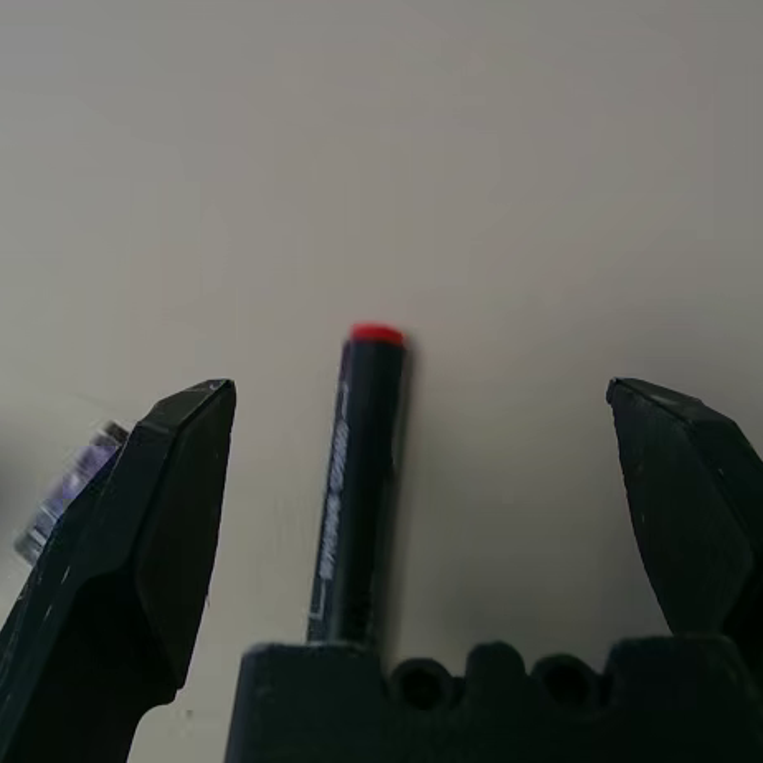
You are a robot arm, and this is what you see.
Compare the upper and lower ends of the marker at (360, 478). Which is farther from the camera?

upper

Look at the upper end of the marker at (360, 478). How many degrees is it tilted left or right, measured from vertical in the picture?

6 deg right

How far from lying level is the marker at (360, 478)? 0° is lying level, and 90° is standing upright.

2 deg

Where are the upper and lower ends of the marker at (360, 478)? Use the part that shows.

(375, 324) and (343, 645)

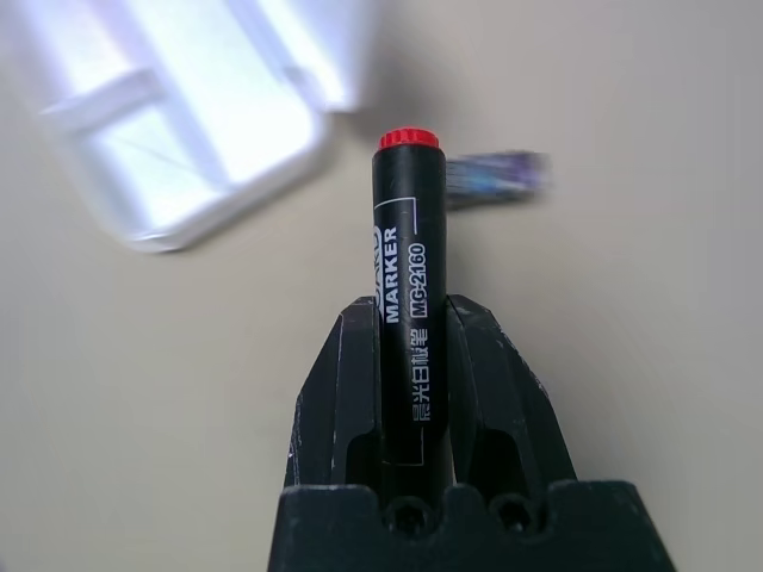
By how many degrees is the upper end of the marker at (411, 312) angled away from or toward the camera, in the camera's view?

7 deg away

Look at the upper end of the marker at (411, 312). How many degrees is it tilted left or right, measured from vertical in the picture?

1 deg left

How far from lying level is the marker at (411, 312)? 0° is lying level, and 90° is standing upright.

1 deg

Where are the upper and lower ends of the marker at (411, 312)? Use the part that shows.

(407, 127) and (415, 505)

